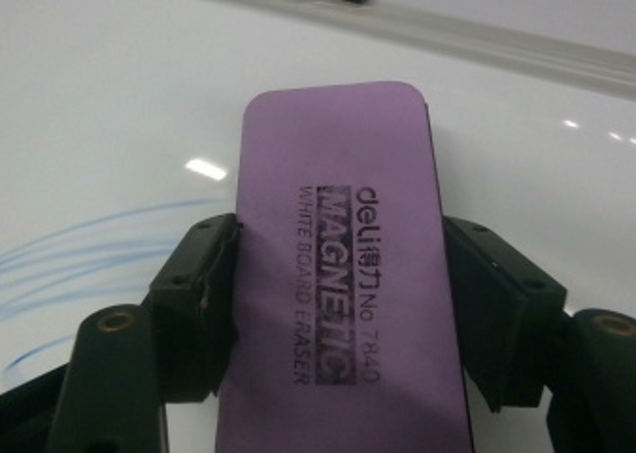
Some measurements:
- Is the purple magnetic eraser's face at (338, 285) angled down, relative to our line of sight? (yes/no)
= no
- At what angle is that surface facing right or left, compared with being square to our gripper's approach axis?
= 10° left
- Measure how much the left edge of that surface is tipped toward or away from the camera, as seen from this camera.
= 2° away
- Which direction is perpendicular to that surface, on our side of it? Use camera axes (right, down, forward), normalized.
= [-0.08, -0.33, -0.94]
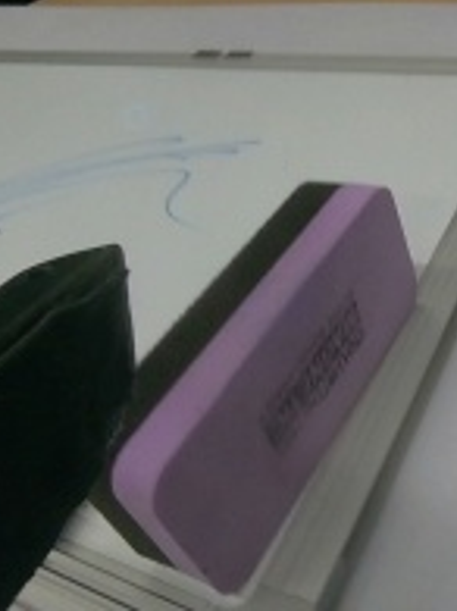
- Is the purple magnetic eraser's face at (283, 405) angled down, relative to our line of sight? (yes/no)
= yes
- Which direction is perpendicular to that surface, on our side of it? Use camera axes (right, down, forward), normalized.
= [0.72, 0.14, -0.67]
